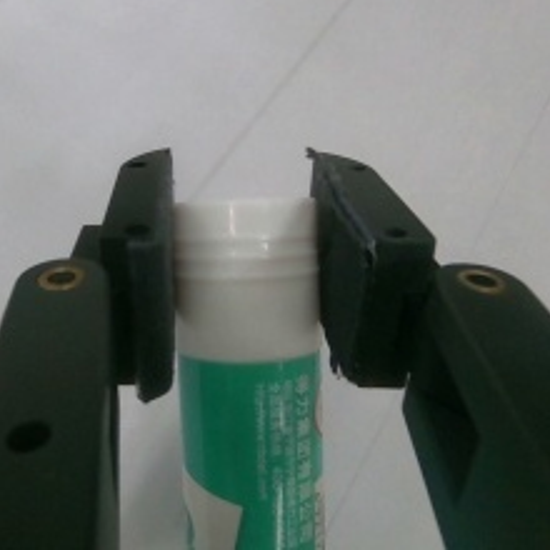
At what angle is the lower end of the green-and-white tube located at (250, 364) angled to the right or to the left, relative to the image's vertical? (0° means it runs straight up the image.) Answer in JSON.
{"direction": "right", "degrees": 3}
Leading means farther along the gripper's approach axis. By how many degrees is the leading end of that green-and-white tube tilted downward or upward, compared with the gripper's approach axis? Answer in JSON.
{"direction": "up", "degrees": 75}
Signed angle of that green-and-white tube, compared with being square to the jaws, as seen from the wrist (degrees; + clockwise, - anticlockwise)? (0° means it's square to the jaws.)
-3
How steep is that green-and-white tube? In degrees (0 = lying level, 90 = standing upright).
21 degrees.
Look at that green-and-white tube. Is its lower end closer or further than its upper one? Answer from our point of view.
Further.
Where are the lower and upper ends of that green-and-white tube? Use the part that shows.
(259, 549) and (241, 200)
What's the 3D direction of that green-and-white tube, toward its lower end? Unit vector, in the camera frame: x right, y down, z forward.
[0.05, 0.99, 0.09]
